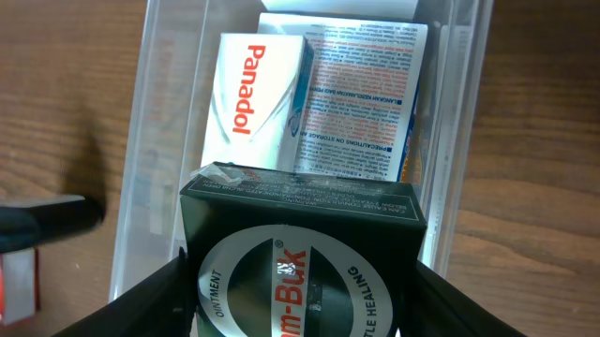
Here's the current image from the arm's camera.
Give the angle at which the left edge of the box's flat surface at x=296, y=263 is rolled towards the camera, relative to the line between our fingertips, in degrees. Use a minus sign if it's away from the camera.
-9
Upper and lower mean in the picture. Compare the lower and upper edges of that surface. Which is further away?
the lower edge
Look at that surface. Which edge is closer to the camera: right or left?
the right edge
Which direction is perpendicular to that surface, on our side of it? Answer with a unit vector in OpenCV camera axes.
x=-0.15, y=0.29, z=-0.94
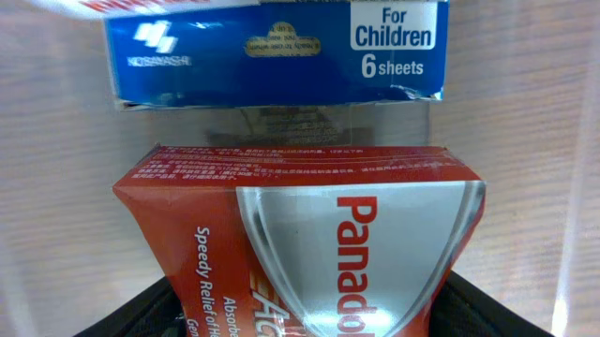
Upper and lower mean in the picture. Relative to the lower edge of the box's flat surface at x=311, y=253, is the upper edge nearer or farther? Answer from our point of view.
nearer
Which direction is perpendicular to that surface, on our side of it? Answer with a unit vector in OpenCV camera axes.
x=-0.01, y=0.34, z=-0.94
